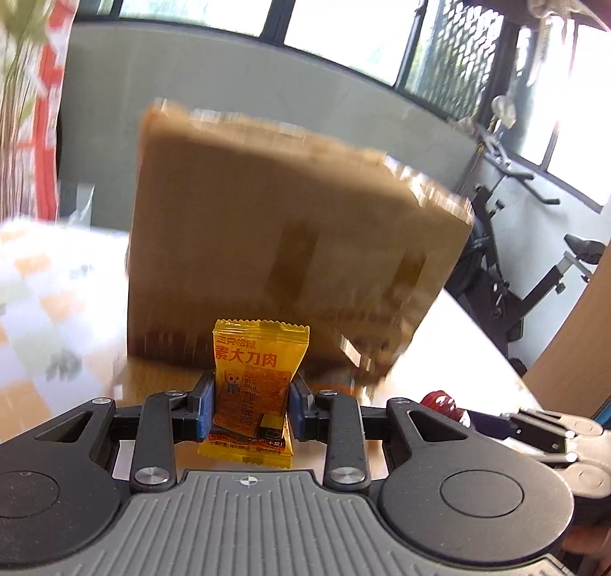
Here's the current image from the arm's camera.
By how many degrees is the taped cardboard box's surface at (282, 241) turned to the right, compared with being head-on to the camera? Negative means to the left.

12

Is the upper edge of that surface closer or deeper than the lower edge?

Closer

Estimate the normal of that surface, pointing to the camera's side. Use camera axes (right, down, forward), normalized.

[0.24, 0.56, -0.79]

